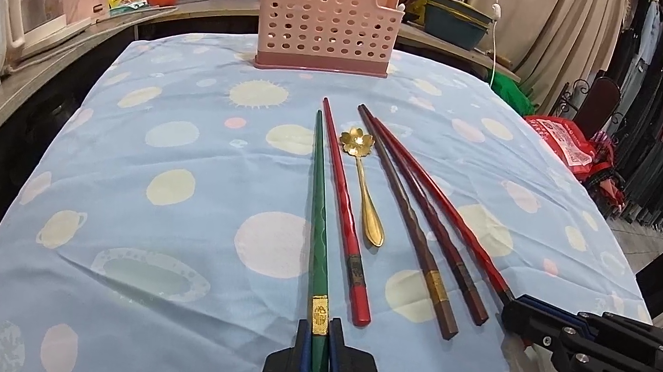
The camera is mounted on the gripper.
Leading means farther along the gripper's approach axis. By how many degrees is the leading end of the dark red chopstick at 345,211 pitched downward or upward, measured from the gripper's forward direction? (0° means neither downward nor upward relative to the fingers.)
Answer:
39 degrees up
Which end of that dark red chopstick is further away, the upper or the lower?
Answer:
upper
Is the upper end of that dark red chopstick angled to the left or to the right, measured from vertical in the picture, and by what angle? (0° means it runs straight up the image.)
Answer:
10 degrees left
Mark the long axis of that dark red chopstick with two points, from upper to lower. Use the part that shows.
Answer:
324,97 and 363,326
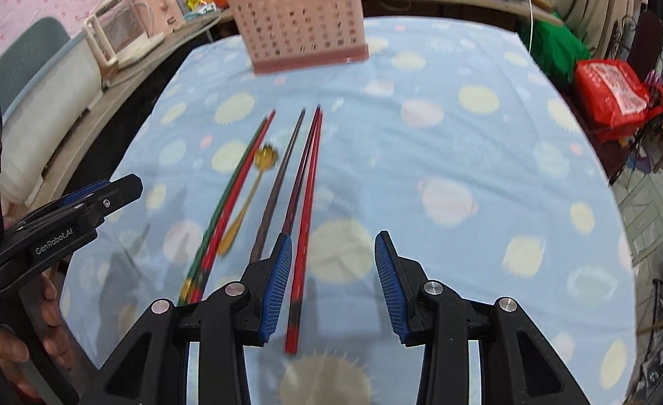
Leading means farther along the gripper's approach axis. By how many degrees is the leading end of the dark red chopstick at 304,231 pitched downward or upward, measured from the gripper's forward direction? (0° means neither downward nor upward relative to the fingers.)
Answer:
38 degrees up
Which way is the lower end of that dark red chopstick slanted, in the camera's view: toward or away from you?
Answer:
toward
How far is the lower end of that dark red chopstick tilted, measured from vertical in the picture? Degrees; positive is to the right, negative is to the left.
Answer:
-7
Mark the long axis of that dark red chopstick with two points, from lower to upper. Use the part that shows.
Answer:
291,355 and 321,106
